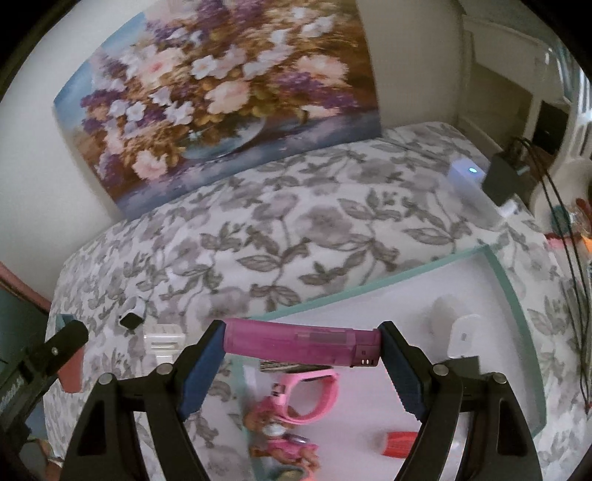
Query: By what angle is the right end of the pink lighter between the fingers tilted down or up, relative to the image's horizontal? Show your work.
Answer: Ends: right (380, 351); left (222, 332)
Result: 7 degrees down
